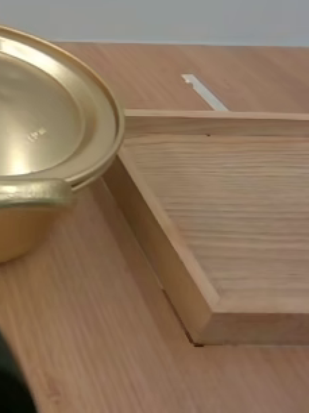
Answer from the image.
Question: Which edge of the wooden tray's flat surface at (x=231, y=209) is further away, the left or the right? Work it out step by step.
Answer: Normal (right, down, forward): (0.32, -0.72, -0.62)
Result: right

